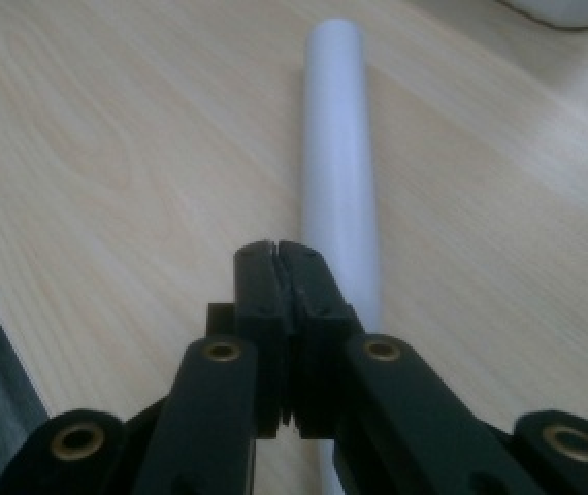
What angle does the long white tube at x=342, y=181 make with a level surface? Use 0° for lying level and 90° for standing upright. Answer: 5 degrees
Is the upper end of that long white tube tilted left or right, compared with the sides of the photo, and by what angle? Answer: 6 degrees left
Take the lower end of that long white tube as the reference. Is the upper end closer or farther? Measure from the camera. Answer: farther
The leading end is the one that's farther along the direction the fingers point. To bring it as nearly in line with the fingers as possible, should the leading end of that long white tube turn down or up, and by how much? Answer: turn it 48 degrees down
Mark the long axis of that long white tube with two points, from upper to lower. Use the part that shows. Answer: x=324, y=20 and x=358, y=331
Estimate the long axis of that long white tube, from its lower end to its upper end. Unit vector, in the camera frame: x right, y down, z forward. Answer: [-0.05, -0.91, 0.41]
